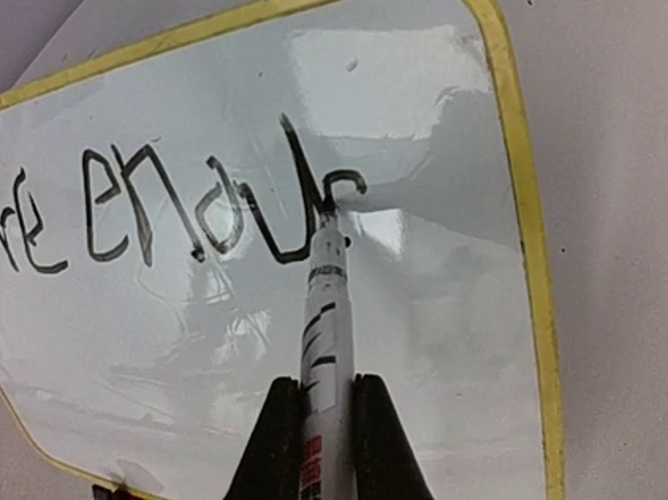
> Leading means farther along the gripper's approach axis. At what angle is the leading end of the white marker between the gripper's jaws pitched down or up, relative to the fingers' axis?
Down by 7°
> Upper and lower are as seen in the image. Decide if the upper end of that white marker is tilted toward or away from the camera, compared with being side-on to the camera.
Away
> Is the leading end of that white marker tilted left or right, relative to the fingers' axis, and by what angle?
0°
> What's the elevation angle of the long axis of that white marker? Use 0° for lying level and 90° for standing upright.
26°
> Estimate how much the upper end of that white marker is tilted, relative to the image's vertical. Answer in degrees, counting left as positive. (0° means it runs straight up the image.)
0
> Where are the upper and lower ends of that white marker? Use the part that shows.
327,212 and 327,499
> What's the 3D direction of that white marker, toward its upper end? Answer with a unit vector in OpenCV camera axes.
(-0.01, -0.55, 0.84)
